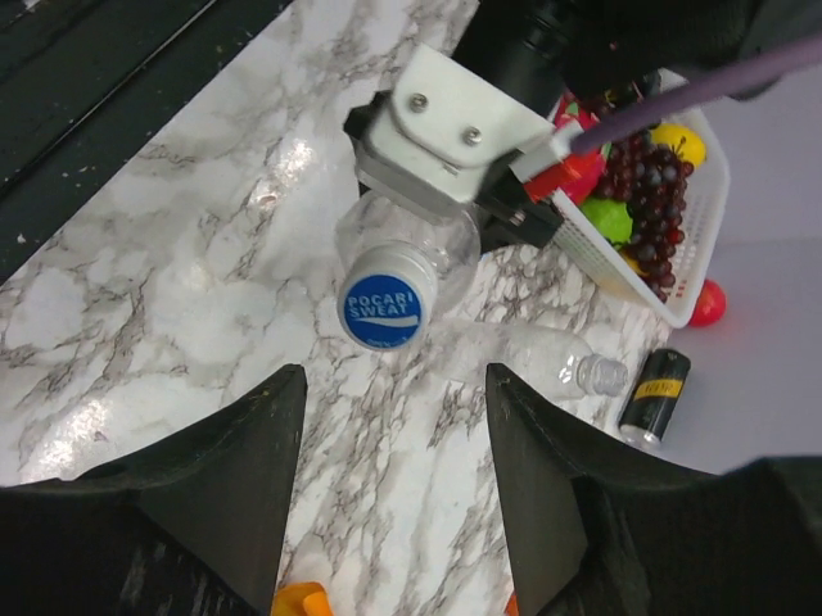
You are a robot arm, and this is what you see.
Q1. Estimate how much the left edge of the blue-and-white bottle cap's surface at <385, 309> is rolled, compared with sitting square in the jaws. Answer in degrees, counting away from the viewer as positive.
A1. 9

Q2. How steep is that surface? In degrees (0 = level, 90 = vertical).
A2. 49 deg

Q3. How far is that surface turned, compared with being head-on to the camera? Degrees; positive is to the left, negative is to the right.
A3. 13

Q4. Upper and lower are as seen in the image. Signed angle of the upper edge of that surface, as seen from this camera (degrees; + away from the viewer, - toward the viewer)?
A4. -24

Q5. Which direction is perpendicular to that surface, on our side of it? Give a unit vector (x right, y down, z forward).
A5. (-0.16, 0.39, -0.91)

